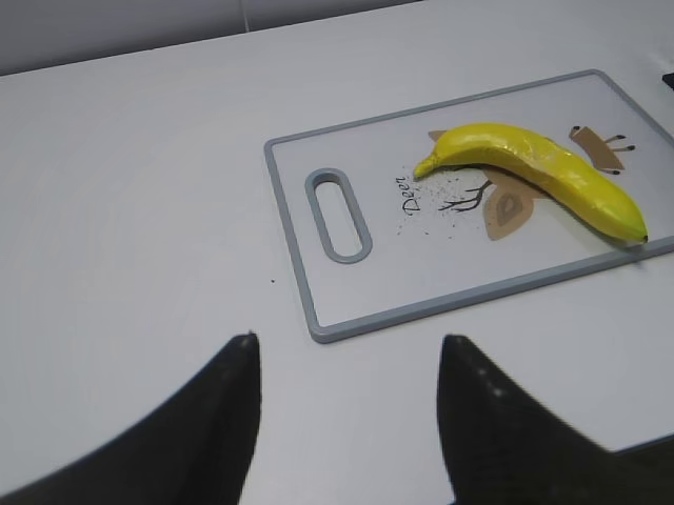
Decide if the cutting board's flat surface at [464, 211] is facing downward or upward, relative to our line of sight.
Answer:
Up.
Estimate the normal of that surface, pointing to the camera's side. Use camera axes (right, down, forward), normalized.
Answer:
[-0.06, -0.60, -0.80]
